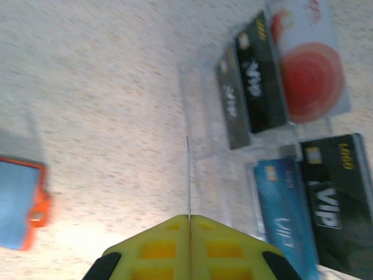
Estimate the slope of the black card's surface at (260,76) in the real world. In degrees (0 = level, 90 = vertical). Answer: 59 degrees
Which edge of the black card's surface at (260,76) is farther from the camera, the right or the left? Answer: Left
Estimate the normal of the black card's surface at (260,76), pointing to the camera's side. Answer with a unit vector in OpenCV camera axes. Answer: [-0.91, 0.08, -0.42]
